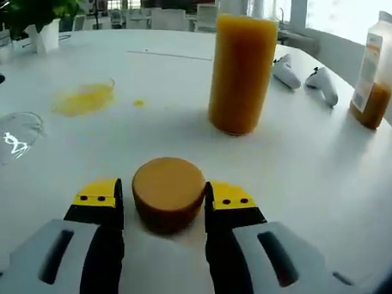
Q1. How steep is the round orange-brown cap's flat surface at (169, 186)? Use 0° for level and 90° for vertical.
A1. 5°

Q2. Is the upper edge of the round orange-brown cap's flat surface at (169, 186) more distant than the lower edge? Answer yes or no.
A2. Yes

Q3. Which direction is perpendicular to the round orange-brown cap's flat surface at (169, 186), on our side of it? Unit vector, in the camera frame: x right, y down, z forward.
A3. [0.17, -0.72, -0.68]

